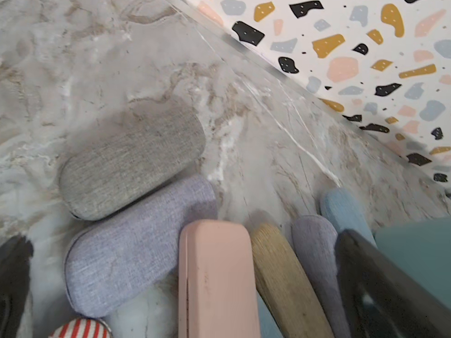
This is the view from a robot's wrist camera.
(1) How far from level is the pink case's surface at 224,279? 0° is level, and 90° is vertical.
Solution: 6°
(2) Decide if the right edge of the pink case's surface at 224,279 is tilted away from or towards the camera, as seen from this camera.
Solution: Away
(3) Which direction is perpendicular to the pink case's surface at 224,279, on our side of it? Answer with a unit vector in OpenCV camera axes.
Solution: (0.69, -0.24, -0.68)
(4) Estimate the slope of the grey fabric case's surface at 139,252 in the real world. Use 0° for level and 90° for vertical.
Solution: 15°
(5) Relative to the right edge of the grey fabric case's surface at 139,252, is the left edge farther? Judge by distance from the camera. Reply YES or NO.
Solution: NO
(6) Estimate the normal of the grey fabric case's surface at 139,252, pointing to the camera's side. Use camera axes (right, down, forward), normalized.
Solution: (0.74, 0.03, -0.67)
